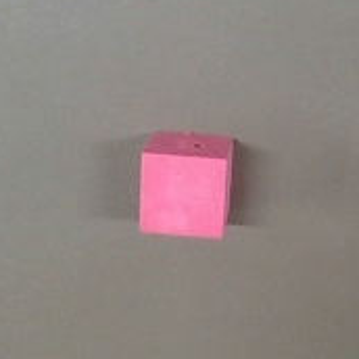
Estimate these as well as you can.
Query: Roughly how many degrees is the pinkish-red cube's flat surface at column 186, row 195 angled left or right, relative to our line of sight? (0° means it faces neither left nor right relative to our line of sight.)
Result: Left by 8 degrees.
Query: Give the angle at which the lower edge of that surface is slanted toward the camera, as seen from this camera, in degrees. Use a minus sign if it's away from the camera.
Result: -18
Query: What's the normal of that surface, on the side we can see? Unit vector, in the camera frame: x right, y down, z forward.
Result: [-0.15, 0.29, -0.94]
